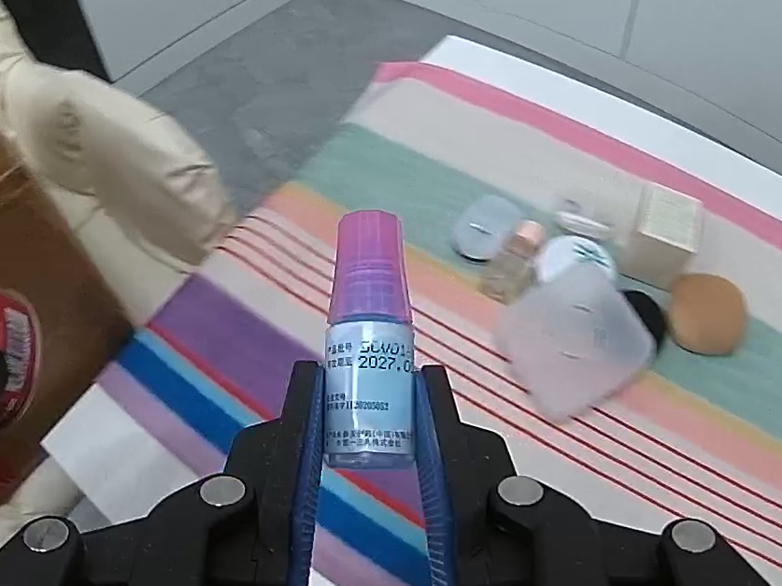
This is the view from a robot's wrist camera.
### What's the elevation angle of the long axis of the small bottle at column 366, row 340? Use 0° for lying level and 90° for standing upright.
3 degrees

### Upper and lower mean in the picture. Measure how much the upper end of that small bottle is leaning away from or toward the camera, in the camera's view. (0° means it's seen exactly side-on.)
25 degrees away

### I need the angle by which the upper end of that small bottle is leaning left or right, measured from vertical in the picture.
1 degree right

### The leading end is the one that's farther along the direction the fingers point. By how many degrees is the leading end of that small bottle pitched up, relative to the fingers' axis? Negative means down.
41

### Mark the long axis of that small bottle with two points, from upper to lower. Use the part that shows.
column 368, row 210 and column 364, row 468

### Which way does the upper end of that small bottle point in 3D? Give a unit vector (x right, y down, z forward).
x=-0.01, y=-0.88, z=0.48

